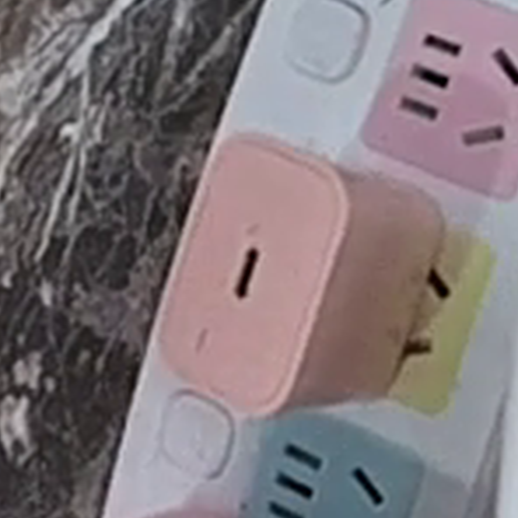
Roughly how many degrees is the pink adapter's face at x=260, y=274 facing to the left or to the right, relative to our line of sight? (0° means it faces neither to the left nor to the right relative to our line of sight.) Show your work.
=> Normal (right, down, forward): x=-0.45, y=-0.03, z=-0.89
Result: to the left by 27 deg
